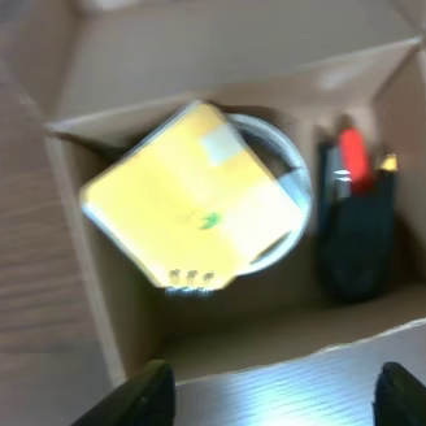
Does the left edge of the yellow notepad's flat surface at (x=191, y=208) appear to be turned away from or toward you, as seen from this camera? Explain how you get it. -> Normal (right, down, forward): [-0.12, -0.06, -0.99]
Result: Away from me
